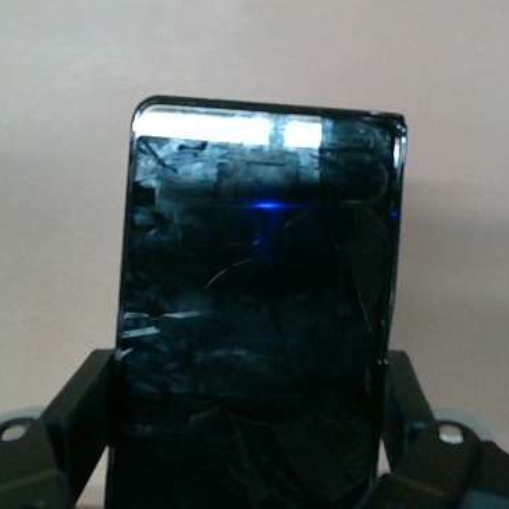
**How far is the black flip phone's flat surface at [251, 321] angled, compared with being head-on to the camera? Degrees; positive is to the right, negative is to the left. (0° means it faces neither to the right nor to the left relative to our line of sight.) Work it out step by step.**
Normal (right, down, forward): x=-0.05, y=0.13, z=-0.99
Result: -3

